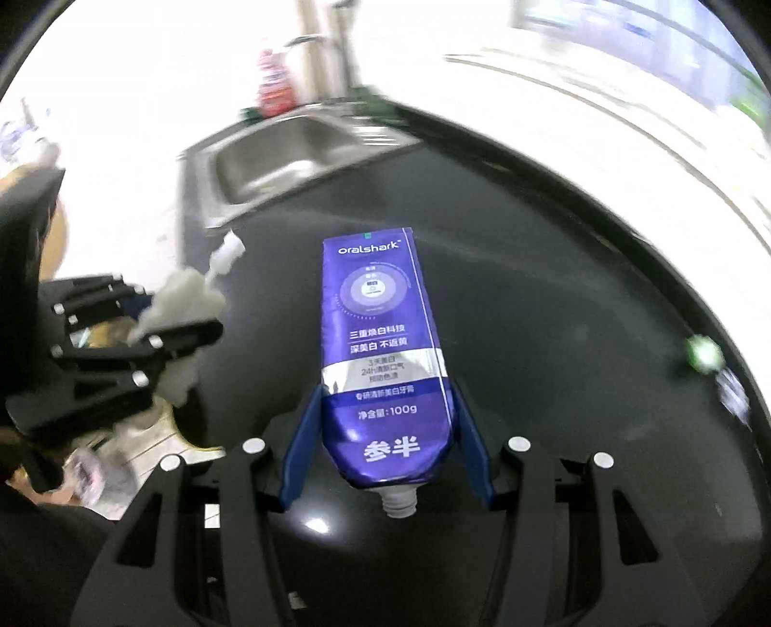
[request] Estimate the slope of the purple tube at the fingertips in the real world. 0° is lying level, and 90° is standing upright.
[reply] 3 degrees.
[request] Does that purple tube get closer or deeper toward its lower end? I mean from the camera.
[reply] Closer.
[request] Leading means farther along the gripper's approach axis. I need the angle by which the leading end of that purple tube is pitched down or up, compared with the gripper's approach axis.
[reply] Up by 39 degrees.
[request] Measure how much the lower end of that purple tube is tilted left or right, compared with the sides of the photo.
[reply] Right by 7 degrees.
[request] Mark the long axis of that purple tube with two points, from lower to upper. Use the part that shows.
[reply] (398, 486) and (367, 232)
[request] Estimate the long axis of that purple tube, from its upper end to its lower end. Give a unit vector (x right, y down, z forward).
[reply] (0.11, 0.80, -0.59)
